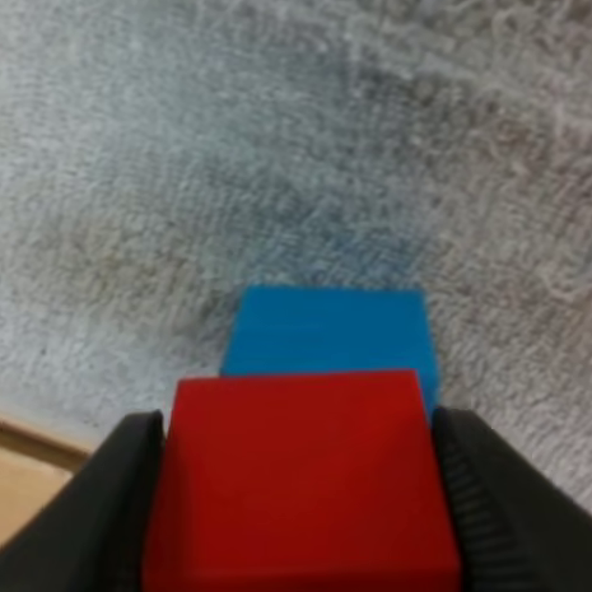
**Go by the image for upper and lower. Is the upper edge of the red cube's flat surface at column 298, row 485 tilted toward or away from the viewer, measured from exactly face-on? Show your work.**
Normal (right, down, forward): [0.01, -0.76, -0.65]
Result: away

